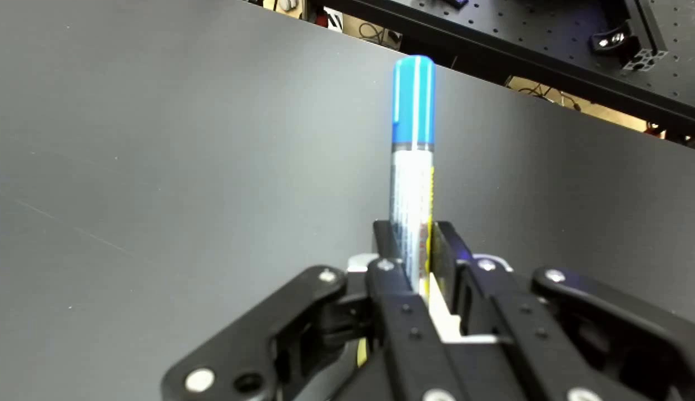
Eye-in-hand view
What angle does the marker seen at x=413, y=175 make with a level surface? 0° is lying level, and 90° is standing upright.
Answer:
21°.
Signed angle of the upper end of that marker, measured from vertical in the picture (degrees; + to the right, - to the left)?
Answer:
0
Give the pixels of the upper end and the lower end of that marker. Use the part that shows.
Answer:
x=412, y=56 and x=413, y=290
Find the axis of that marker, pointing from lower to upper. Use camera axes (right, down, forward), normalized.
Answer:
(0.01, -1.00, 0.07)
